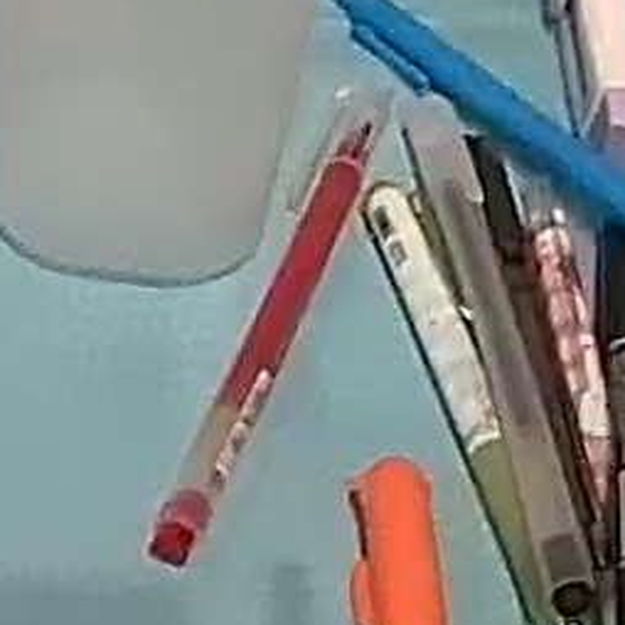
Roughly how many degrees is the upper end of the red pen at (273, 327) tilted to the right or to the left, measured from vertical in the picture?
right by 24°
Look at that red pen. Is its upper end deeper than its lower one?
yes
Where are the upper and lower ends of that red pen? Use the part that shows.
(376, 88) and (163, 563)
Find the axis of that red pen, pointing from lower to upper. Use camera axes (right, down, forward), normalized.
[0.30, -0.71, 0.63]
